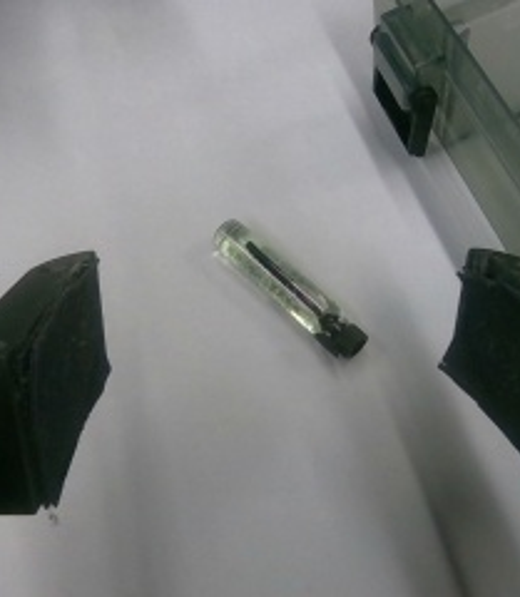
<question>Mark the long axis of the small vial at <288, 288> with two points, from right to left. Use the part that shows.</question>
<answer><359, 350> and <219, 228></answer>
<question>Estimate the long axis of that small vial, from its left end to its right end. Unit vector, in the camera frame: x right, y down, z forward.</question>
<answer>(0.68, 0.62, -0.41)</answer>
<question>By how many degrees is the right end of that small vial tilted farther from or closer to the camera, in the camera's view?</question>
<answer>Closer to the camera by 23 degrees.</answer>
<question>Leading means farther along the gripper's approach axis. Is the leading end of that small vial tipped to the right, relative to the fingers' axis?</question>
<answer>No.</answer>
